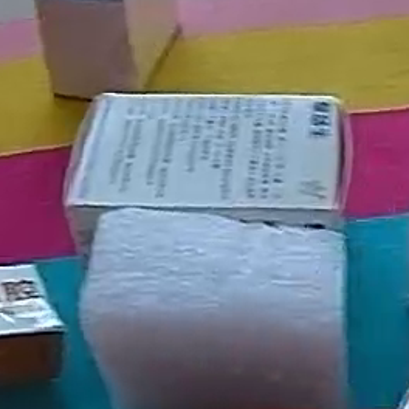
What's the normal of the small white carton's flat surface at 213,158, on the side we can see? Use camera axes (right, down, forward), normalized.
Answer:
[-0.15, -0.67, -0.73]
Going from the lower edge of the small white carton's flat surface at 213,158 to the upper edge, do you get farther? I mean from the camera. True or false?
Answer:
True.
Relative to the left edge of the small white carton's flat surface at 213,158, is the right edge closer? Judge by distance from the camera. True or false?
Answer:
True.
